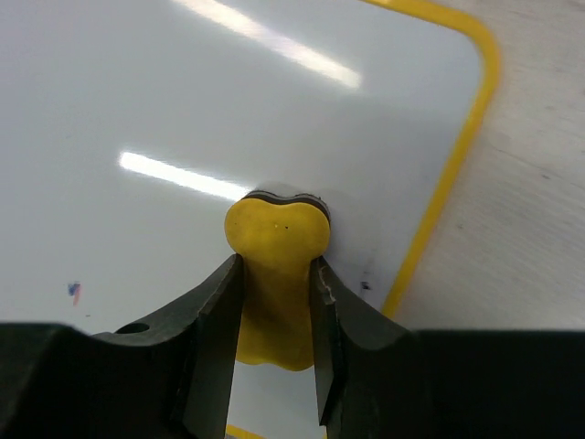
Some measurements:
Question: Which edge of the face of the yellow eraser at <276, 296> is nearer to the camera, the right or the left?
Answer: right

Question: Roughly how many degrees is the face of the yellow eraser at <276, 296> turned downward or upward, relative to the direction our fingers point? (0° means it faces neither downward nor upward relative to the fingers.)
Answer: up by 34°

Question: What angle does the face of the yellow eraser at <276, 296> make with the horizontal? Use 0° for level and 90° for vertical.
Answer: 30°

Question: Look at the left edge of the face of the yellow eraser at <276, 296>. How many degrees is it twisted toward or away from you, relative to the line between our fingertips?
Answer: away by 5°

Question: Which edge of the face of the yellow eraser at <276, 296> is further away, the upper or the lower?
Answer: lower

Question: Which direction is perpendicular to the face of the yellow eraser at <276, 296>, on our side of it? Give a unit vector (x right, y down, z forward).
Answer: (-0.09, 0.28, -0.96)

